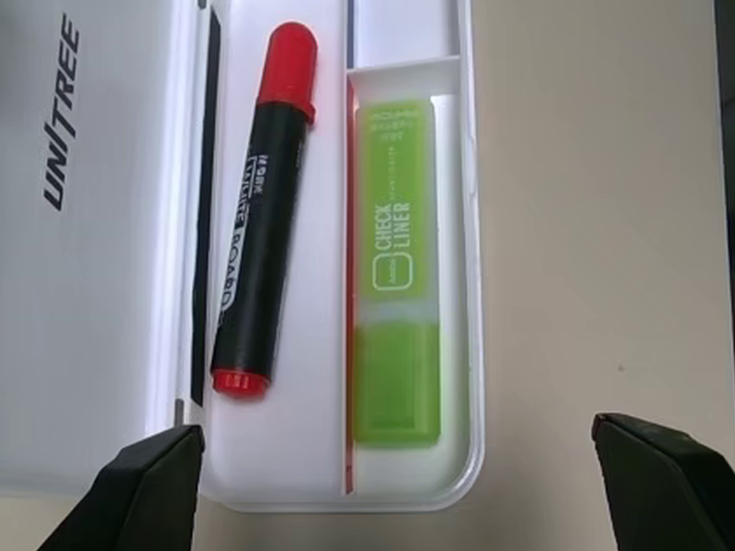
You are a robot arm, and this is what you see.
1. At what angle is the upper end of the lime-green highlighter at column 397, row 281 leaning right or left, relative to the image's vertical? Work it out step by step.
Ends: upper column 397, row 101; lower column 397, row 446
Result: 0°
